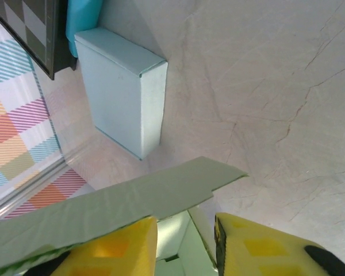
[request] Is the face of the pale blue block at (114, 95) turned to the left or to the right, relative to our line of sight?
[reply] Left.
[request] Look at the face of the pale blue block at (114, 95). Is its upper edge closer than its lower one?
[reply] Yep.
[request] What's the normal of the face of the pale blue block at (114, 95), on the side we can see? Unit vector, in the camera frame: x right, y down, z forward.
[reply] (-0.59, 0.57, -0.57)
